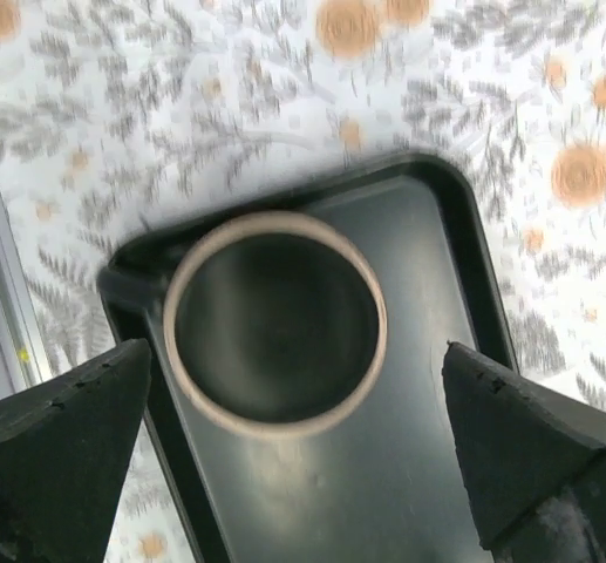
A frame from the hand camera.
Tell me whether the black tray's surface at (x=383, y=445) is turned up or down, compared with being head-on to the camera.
down
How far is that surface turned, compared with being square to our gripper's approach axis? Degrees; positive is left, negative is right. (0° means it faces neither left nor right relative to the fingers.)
-1
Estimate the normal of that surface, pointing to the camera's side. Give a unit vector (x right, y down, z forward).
[0.02, 0.12, -0.99]
